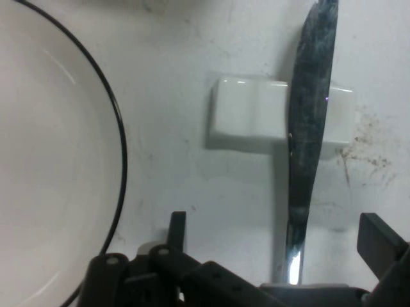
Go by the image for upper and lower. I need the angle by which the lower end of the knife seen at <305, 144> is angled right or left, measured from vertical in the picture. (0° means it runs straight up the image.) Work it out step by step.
Ends: lower <292, 284>; upper <319, 0>
Result: Left by 6°

